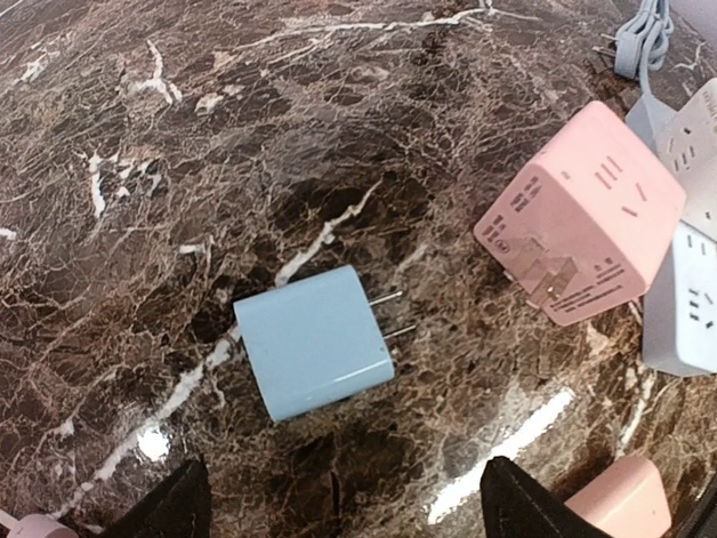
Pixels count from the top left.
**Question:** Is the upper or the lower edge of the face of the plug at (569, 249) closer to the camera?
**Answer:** upper

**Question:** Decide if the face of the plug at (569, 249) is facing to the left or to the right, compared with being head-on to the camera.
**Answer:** left

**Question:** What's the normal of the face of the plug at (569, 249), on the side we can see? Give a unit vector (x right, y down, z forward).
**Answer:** [-0.72, 0.62, -0.31]

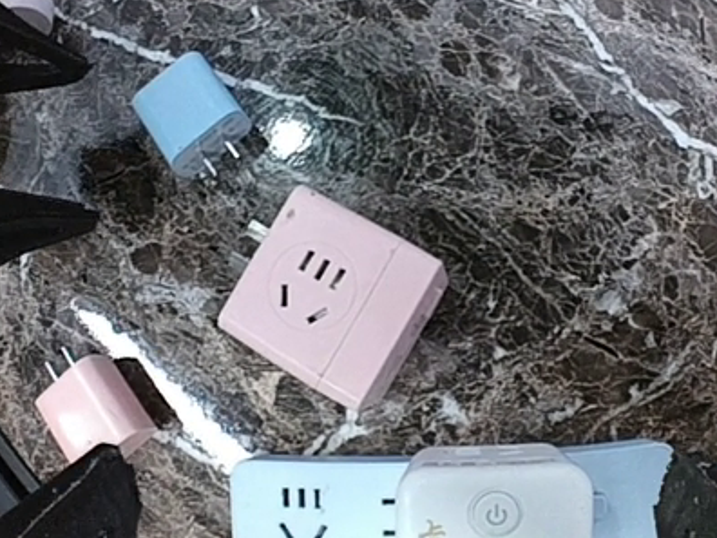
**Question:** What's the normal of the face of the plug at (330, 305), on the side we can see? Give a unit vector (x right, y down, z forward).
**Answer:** [-0.18, -0.15, -0.97]

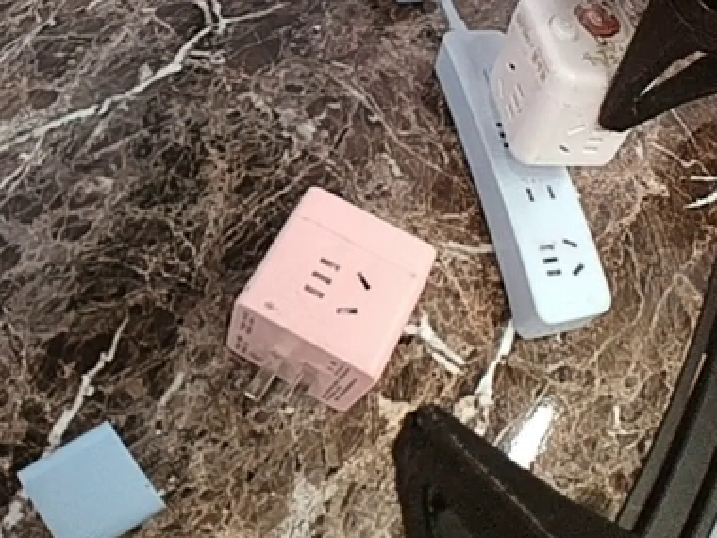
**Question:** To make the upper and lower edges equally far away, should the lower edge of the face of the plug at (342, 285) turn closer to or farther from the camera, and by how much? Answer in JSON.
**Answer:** {"turn": "farther", "degrees": 23}

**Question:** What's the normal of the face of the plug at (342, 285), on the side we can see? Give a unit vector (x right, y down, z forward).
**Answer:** [0.22, -0.40, -0.89]

